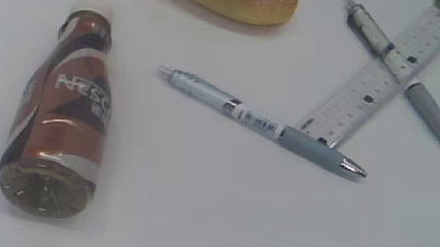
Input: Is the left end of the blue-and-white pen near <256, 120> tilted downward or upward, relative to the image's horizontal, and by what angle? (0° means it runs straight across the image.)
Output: 28 degrees upward
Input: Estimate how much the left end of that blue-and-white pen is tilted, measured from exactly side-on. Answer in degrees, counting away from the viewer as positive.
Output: 6
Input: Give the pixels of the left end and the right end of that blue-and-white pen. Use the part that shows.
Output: <159, 68> and <364, 178>
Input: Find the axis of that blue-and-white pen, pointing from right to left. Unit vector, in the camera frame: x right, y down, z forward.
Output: [-0.85, -0.50, 0.14]
